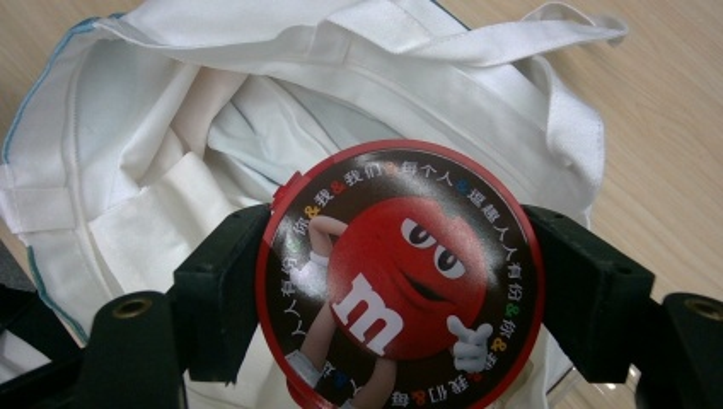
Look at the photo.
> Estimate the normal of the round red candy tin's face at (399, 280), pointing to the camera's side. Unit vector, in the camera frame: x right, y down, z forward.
[0.02, -0.03, -1.00]
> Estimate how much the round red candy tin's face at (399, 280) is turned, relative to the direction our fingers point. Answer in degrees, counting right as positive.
1
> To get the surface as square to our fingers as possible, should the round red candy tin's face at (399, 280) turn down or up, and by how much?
Turn it down by 20°.
